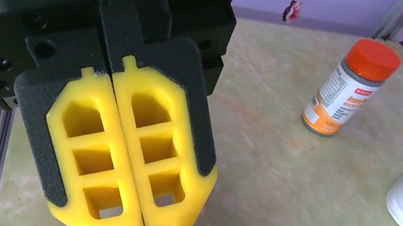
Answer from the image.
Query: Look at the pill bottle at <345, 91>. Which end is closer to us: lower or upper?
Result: Upper
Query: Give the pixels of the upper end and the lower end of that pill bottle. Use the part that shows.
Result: <385, 44> and <312, 131>
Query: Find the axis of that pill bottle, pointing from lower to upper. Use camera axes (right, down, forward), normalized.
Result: [0.31, -0.74, -0.60]
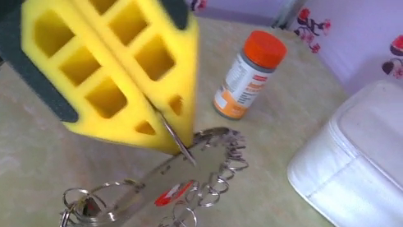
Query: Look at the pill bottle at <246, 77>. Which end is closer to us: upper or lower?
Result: Upper
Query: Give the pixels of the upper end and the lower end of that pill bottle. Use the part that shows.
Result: <274, 35> and <222, 114>
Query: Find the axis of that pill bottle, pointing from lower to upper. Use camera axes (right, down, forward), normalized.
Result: [0.43, -0.72, -0.54]
